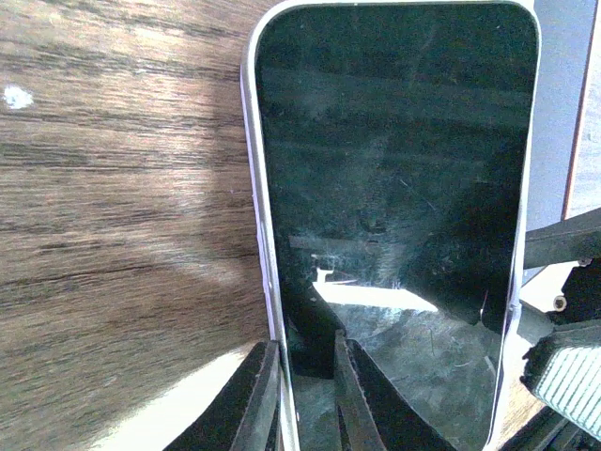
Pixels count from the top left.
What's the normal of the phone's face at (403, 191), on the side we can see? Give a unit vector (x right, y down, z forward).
x=0.28, y=0.23, z=-0.93

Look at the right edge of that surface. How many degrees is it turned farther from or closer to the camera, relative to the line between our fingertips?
farther by 17°

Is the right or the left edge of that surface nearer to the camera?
left

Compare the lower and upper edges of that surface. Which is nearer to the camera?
upper

